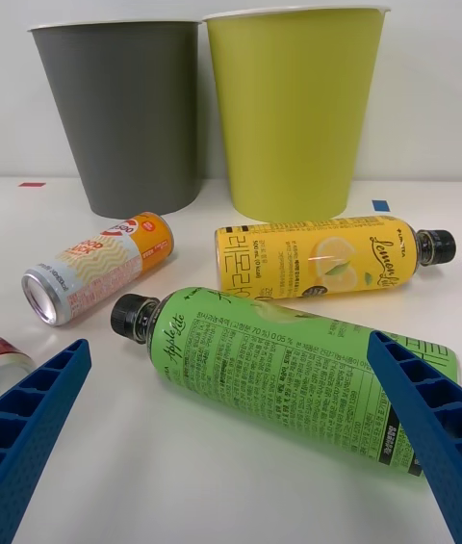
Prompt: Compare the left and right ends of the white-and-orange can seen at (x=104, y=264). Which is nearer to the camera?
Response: The left end.

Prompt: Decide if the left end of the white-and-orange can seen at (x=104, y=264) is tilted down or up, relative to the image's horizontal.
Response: Down.

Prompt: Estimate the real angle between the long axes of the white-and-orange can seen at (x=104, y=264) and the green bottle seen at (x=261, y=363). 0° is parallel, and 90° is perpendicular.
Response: 87 deg.

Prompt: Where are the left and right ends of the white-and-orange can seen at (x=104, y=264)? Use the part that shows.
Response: (x=32, y=307) and (x=168, y=226)

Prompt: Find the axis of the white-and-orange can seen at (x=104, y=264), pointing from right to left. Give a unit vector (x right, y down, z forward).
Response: x=-0.55, y=0.48, z=-0.69

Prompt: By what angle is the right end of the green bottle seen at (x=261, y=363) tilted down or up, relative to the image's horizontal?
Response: Down by 24 deg.

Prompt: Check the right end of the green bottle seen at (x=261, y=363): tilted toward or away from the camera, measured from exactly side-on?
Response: Toward the camera.

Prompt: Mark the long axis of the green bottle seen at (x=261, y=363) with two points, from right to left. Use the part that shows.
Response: (x=429, y=436) and (x=118, y=299)

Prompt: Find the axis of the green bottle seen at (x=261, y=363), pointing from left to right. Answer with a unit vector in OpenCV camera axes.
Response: x=0.86, y=0.29, z=-0.41

